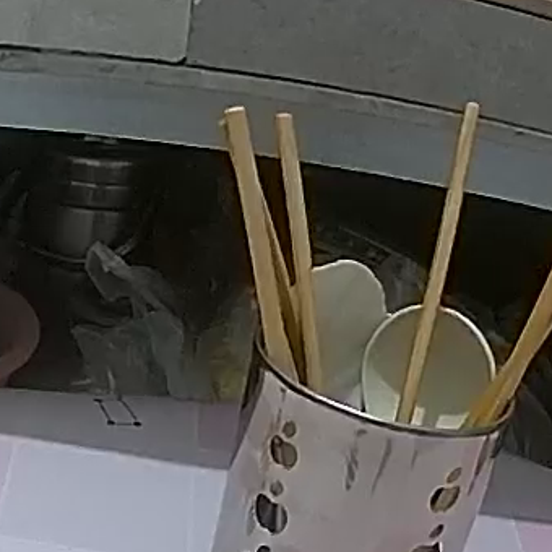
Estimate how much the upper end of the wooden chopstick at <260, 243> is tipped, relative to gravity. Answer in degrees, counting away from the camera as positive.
7
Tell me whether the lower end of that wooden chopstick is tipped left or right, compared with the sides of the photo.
right
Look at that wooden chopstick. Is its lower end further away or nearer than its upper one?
further away
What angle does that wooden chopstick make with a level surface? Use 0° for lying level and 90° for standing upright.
69°
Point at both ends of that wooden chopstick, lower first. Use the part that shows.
<284, 380> and <233, 106>
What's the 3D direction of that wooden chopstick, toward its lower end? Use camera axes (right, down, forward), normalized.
x=0.16, y=0.97, z=0.20
